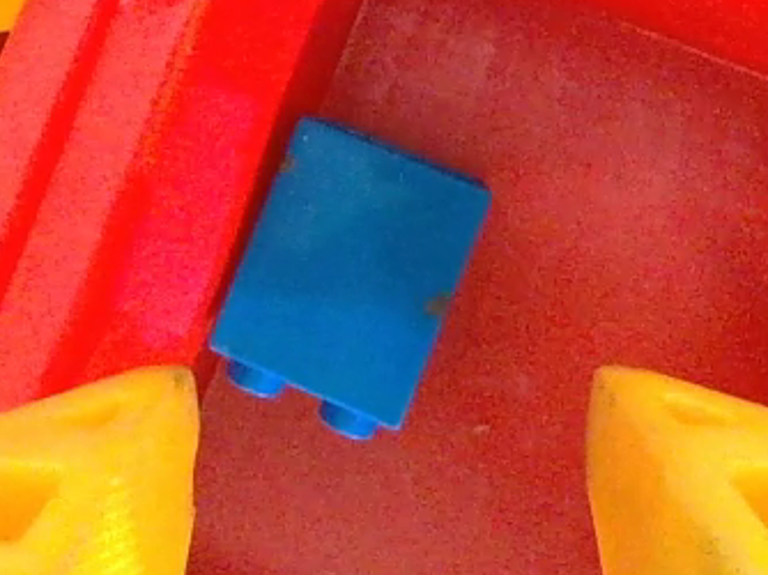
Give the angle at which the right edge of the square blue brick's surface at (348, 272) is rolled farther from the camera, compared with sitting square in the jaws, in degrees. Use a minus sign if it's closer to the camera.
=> -5
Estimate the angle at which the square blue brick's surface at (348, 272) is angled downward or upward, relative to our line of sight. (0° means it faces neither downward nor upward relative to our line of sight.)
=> 5° down
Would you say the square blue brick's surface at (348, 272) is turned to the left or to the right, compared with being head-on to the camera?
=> left
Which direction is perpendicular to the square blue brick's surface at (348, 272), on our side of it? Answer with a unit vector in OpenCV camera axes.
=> x=-0.10, y=0.10, z=-0.99
